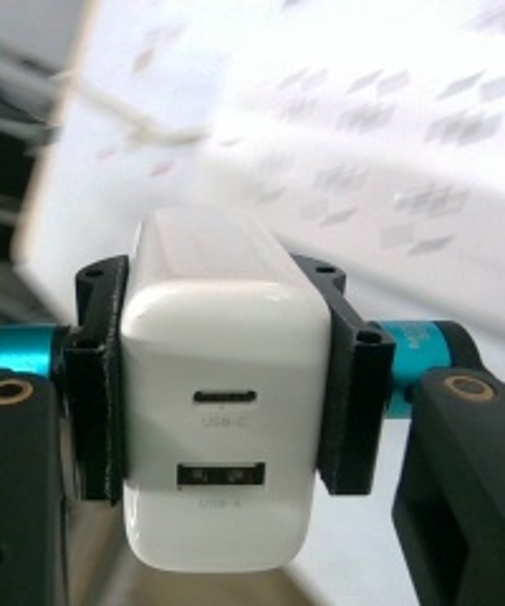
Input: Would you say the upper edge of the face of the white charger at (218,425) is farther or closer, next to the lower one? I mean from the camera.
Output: closer
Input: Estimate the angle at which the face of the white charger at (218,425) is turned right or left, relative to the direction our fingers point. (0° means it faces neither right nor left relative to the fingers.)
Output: left by 1°
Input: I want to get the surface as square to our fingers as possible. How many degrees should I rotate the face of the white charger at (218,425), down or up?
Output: turn it up by 1°
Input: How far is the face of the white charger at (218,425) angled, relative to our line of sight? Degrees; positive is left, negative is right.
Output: -7
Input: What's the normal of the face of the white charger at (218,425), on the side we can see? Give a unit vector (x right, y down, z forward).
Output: x=0.16, y=0.32, z=-0.93
